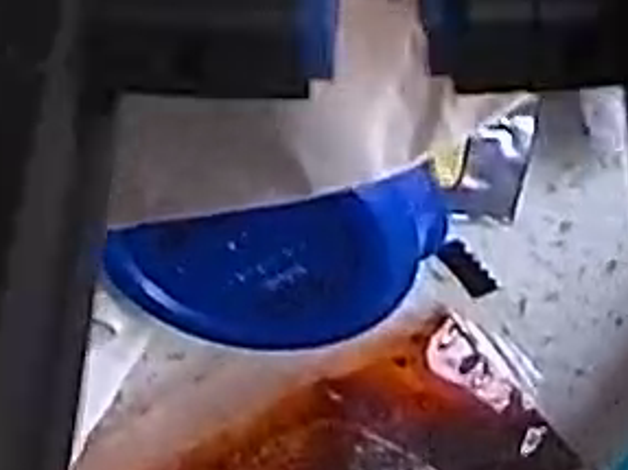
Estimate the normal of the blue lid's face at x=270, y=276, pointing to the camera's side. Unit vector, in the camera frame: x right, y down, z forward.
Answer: [-0.11, 0.63, -0.77]
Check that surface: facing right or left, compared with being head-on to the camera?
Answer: left
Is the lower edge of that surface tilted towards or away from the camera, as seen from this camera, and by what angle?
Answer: away by 41°
